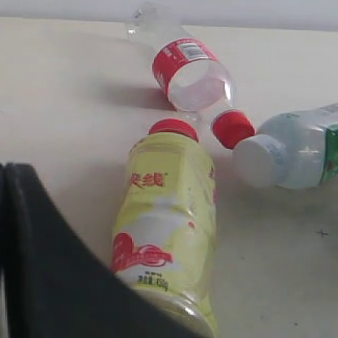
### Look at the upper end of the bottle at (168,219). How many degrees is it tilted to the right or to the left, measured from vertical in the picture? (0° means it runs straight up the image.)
to the right by 2 degrees

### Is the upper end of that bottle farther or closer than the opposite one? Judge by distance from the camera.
farther

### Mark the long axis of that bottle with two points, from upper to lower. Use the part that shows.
(171,118) and (165,330)

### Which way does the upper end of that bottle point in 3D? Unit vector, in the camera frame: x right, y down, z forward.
[0.04, -0.62, 0.79]

